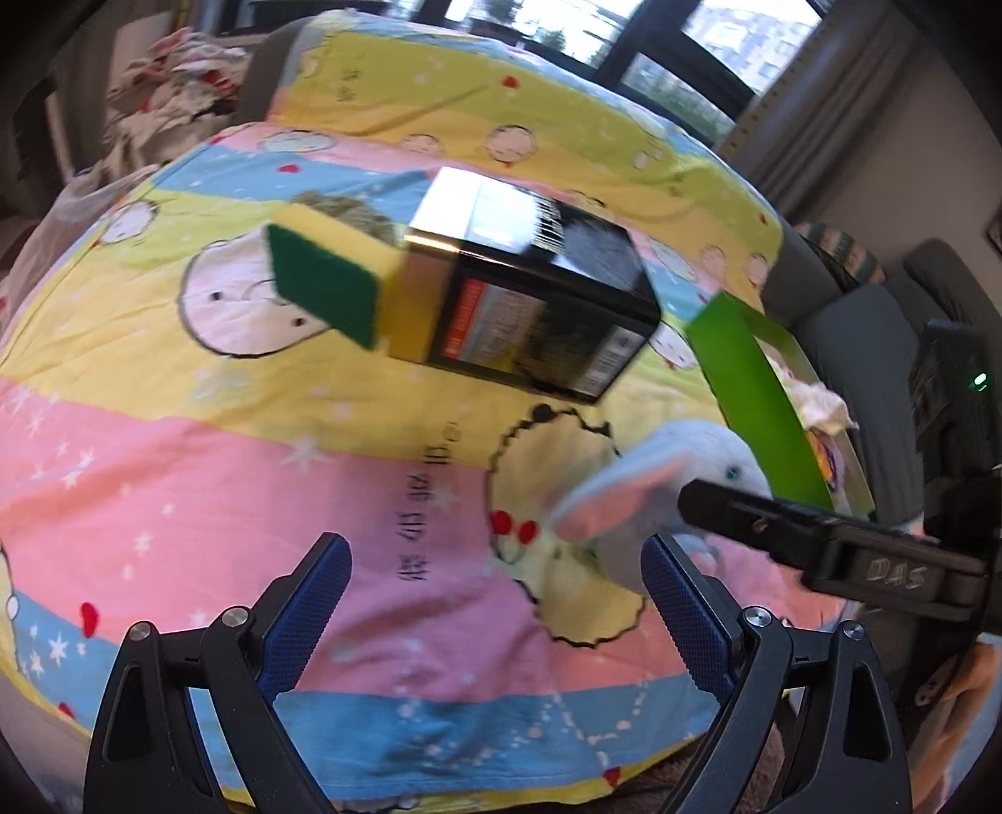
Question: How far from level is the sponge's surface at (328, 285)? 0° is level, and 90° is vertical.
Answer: 84°

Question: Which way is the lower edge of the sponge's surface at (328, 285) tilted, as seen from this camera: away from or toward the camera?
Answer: Away from the camera

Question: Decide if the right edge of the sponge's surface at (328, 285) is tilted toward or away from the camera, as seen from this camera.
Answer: Toward the camera

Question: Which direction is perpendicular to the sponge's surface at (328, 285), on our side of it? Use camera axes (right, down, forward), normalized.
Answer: [-0.42, 0.67, -0.61]

